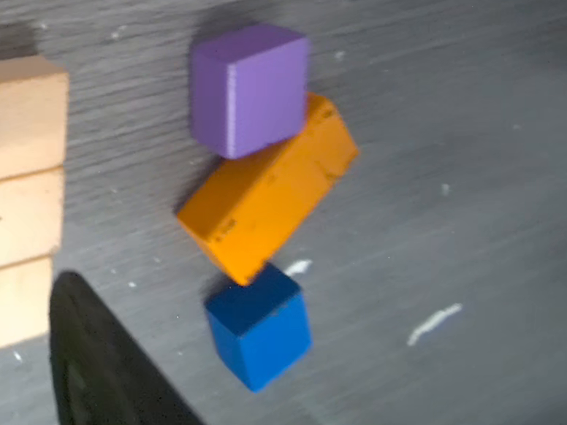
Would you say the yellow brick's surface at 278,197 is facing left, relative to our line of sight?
No.
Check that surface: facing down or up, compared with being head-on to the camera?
Down.
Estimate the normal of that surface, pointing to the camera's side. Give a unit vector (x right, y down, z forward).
x=0.74, y=0.46, z=-0.49
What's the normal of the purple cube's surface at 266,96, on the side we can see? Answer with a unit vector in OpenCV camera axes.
x=0.75, y=0.46, z=-0.48
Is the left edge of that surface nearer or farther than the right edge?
Nearer.
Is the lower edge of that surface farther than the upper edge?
Yes.
